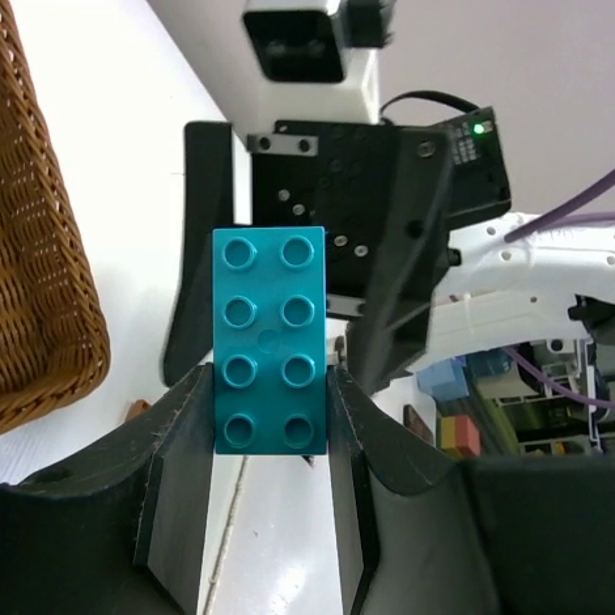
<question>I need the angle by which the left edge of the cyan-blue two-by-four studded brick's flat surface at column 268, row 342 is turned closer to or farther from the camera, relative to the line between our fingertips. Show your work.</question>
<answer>Normal (right, down, forward): x=0.00, y=-0.06, z=-1.00
Line between the fingertips: x=1.00, y=-0.01, z=0.03
Result: 2 deg farther</answer>
